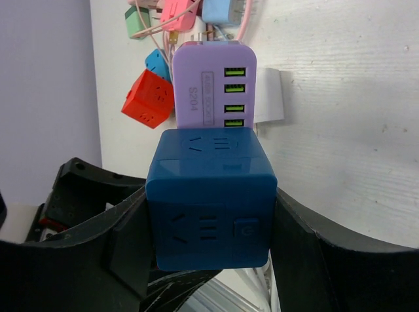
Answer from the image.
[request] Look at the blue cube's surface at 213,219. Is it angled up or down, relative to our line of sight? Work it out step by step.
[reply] Normal (right, down, forward): x=0.01, y=0.40, z=-0.92
Result: down
